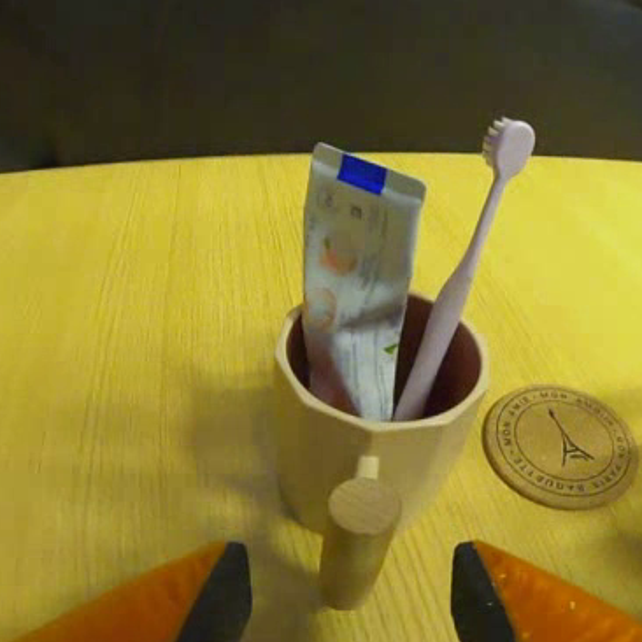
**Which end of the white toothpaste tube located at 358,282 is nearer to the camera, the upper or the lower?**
The upper end.

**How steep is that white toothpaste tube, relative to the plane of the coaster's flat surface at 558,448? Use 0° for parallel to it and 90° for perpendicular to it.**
73 degrees.

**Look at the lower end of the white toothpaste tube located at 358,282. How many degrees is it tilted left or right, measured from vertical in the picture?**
Left by 3 degrees.

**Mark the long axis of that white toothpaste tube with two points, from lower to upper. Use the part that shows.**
350,419 and 365,145

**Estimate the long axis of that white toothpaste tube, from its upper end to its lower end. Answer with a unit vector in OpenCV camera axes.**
(-0.01, 0.89, 0.45)

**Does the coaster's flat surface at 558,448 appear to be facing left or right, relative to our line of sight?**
Right.

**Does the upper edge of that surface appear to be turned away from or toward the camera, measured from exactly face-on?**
Away from the camera.

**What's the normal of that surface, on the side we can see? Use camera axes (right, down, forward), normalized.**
(0.08, -0.72, -0.69)

